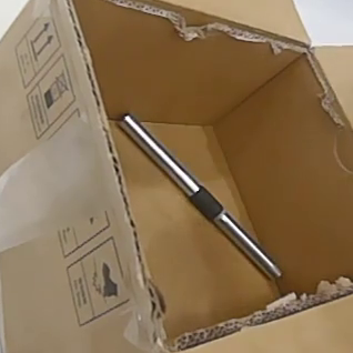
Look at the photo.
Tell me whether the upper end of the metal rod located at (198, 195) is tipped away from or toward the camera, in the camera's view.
toward the camera

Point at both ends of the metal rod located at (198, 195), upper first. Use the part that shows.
(123, 116) and (279, 278)

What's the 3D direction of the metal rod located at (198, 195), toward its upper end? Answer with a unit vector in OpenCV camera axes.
x=-0.68, y=-0.71, z=-0.18

